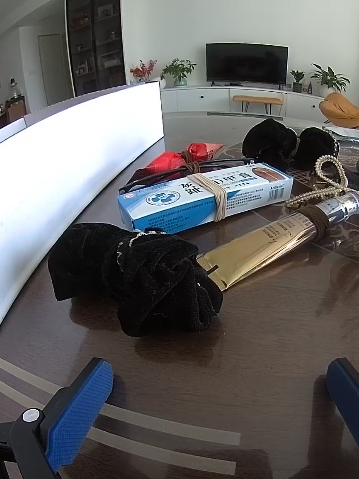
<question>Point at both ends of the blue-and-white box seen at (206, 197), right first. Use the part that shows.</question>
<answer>(293, 179) and (122, 222)</answer>
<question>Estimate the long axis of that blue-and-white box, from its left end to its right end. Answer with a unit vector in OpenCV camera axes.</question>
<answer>(0.89, -0.30, 0.34)</answer>
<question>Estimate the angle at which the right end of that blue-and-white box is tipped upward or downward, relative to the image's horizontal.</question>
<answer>14 degrees up.</answer>
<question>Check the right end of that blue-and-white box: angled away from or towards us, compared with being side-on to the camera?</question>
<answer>Away.</answer>
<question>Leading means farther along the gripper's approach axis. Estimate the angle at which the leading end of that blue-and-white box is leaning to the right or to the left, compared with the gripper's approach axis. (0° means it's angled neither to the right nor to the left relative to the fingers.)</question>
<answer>60 degrees right.</answer>
